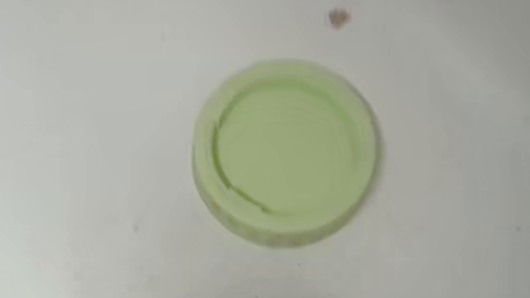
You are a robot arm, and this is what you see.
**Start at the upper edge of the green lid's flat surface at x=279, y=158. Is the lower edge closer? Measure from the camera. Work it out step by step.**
Normal (right, down, forward): x=0.16, y=-0.47, z=-0.87
Result: yes

